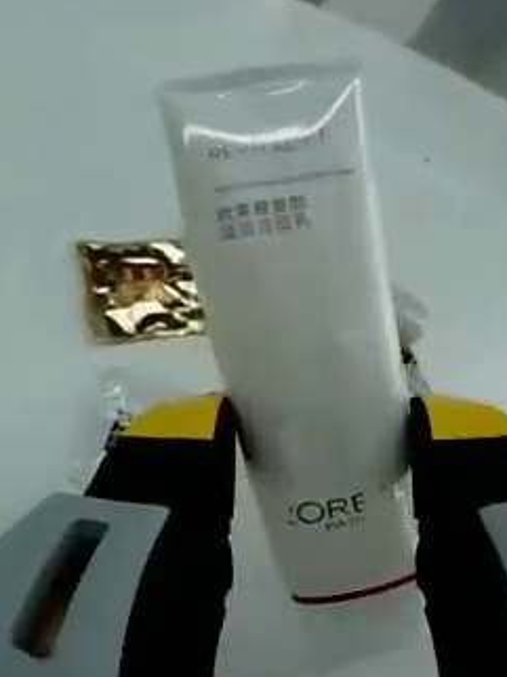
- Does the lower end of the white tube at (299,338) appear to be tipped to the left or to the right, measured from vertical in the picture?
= to the right
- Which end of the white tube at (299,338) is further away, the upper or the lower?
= the lower end
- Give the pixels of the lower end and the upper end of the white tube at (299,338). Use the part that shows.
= (348,600) and (257,68)
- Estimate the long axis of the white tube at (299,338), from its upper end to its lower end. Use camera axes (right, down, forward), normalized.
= (0.17, 0.95, 0.26)
